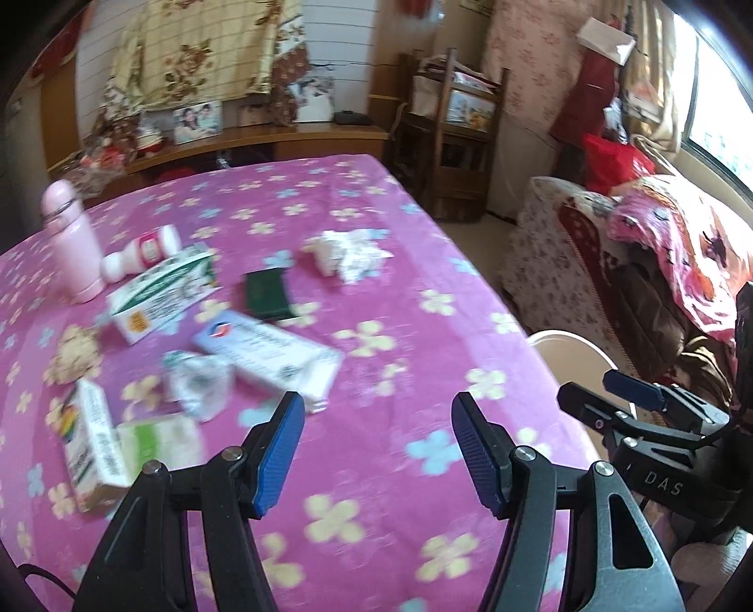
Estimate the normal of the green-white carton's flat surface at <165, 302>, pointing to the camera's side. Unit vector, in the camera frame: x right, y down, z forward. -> [0.75, 0.58, -0.32]
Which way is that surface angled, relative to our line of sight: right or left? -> Right.
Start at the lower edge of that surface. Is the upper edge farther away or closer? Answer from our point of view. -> Closer.
